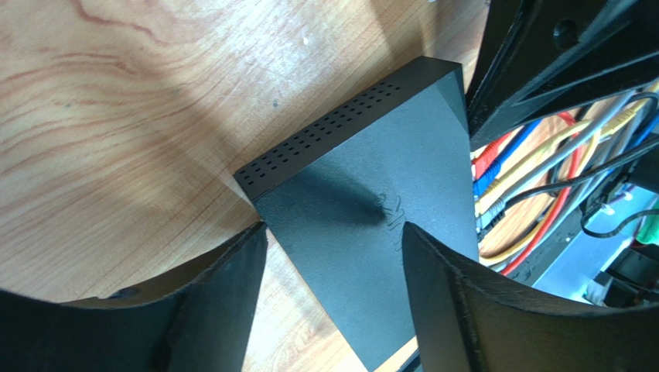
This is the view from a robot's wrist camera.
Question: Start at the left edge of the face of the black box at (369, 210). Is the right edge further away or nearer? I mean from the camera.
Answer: Further away

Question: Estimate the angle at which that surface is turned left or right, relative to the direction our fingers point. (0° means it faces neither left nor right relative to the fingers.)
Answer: Right by 29°

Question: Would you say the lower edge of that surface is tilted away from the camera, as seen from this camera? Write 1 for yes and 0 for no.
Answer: 1

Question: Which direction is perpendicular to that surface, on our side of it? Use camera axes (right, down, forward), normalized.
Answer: (0.43, 0.41, -0.80)

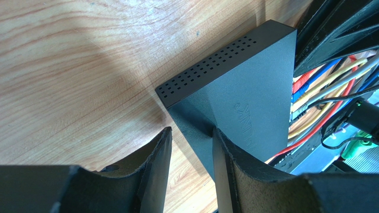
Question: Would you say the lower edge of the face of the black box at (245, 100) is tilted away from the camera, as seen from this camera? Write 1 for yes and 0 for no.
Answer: 1

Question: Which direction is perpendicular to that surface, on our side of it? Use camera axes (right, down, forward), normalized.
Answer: (0.39, 0.56, -0.73)

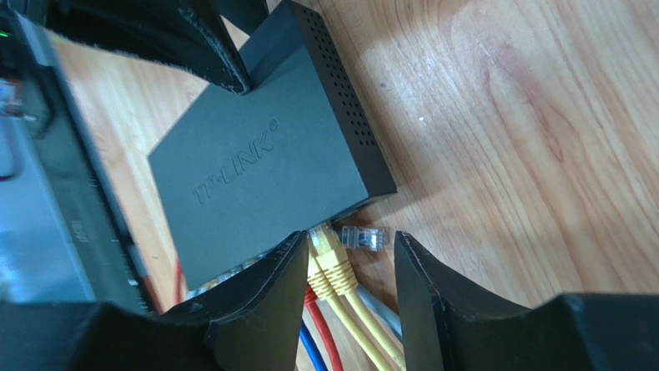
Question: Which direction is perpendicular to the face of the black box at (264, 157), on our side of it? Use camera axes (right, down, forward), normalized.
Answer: (-0.60, 0.09, -0.80)

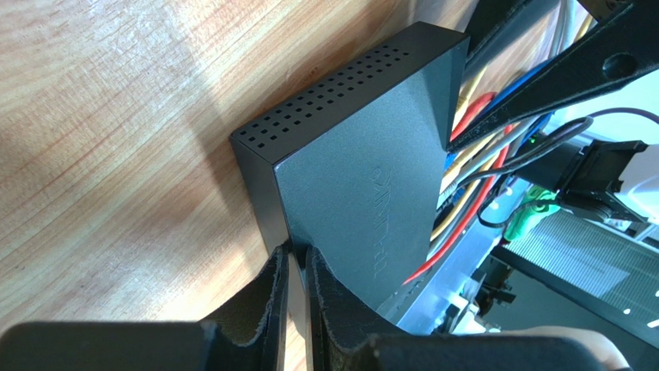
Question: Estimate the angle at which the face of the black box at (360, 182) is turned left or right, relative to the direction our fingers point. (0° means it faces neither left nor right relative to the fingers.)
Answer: Right by 40°

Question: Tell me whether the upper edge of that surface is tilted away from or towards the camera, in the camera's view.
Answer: Towards

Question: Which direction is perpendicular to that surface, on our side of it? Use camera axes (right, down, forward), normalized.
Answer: (0.68, 0.45, -0.57)

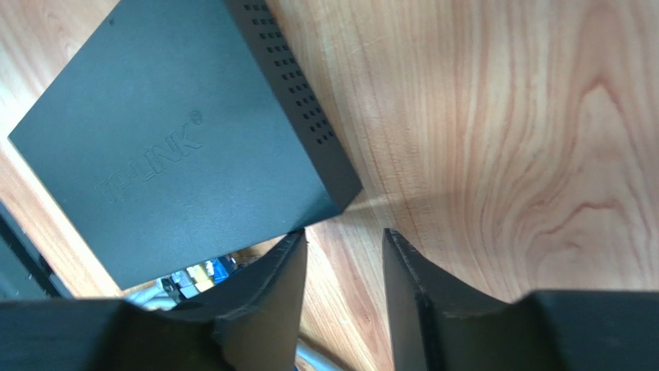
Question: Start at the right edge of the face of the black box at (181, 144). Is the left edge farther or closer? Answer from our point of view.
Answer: Farther

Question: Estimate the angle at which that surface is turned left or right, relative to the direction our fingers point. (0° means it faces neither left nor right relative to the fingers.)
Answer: Left by 23°

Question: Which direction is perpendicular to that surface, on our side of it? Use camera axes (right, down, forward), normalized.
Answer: (-0.40, 0.39, -0.83)

